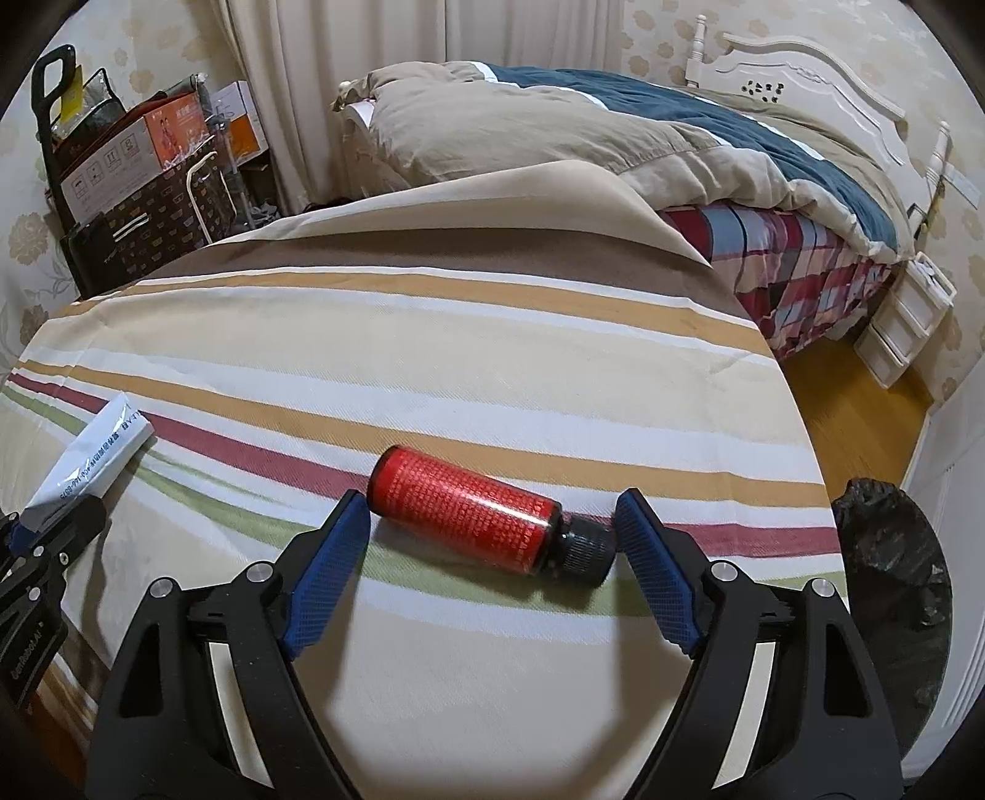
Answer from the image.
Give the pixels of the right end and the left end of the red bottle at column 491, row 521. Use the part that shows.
column 612, row 563 and column 373, row 469
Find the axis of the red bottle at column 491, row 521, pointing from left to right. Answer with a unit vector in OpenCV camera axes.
(0.93, 0.33, -0.17)
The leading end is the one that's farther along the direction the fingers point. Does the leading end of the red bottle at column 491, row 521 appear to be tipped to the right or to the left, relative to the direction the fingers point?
left
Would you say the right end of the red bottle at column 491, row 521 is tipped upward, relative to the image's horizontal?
nope
